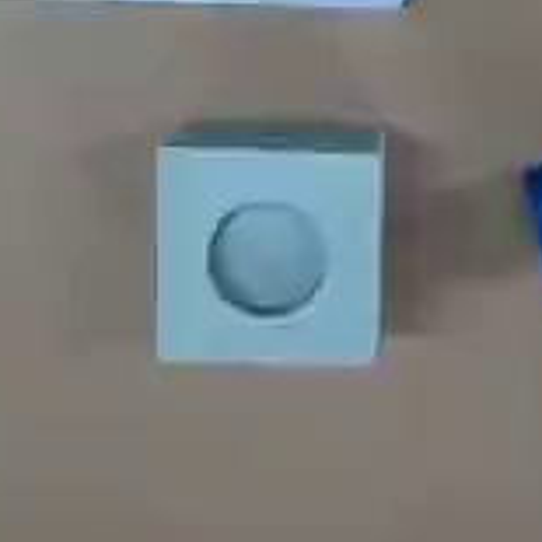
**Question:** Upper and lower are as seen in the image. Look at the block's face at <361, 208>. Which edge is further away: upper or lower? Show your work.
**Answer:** Normal (right, down, forward): [-0.12, 0.27, -0.96]
Result: lower

